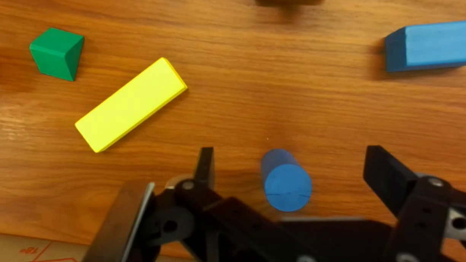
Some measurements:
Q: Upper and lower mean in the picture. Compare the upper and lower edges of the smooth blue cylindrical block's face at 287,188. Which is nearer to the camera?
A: Upper
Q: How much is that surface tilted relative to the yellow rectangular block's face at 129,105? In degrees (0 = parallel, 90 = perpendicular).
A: 2 degrees
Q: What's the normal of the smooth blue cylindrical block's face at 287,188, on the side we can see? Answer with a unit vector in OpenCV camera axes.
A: (-0.06, 0.07, -1.00)
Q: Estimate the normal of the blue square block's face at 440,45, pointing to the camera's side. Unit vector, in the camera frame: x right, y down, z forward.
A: (-0.09, 0.10, -0.99)
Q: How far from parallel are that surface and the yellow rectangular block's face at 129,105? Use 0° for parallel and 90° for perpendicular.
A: 3 degrees
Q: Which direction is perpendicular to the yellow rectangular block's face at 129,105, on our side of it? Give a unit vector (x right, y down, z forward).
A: (-0.04, 0.09, -0.99)
